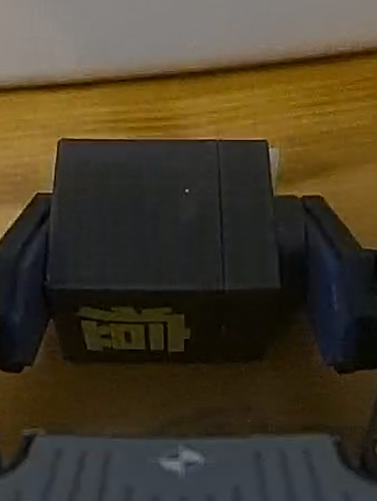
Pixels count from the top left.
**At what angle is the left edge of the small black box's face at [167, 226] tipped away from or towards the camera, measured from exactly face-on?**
2 degrees away.

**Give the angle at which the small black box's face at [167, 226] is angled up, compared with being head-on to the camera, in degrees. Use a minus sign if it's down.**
33

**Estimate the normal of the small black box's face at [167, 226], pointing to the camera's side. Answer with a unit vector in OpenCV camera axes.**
x=-0.01, y=-0.53, z=-0.85

